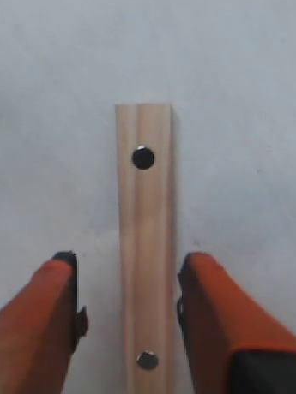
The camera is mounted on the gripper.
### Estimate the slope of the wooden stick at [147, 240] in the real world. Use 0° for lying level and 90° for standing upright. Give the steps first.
Ends: upper [143, 104]; lower [151, 393]
Axis, lower to upper (right, down, forward): x=-0.03, y=-0.97, z=-0.23
Up: x=-0.02, y=0.27, z=-0.96
Result: 2°

